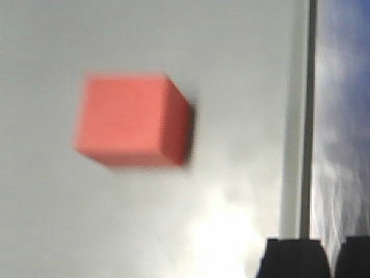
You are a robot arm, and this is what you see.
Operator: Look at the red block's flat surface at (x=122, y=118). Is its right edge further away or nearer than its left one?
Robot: Nearer.
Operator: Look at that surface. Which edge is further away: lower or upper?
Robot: The upper edge.
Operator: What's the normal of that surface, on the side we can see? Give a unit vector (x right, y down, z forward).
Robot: x=-0.30, y=-0.31, z=-0.90
